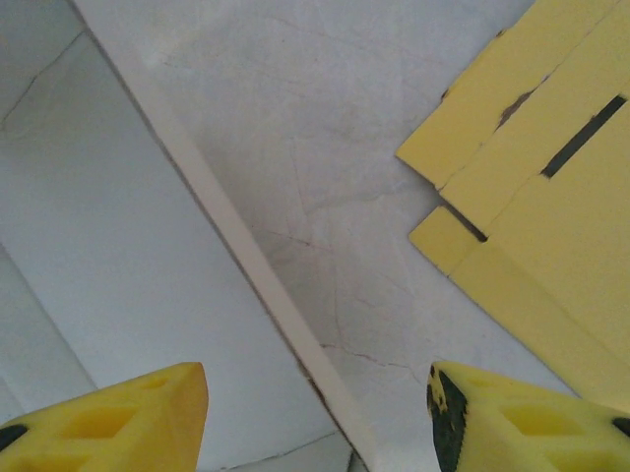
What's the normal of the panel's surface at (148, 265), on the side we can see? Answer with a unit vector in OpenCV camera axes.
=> x=-0.04, y=-0.06, z=-1.00
